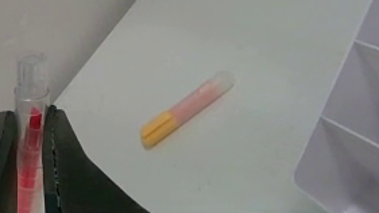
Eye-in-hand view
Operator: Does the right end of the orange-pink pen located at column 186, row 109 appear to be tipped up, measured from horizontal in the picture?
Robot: yes
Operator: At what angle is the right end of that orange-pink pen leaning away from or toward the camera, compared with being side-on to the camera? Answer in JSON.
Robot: {"direction": "none", "degrees": 0}
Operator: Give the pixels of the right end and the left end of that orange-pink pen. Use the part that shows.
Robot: column 232, row 75 and column 141, row 141
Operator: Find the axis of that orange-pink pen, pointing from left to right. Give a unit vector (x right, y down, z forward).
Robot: (0.80, -0.60, 0.01)
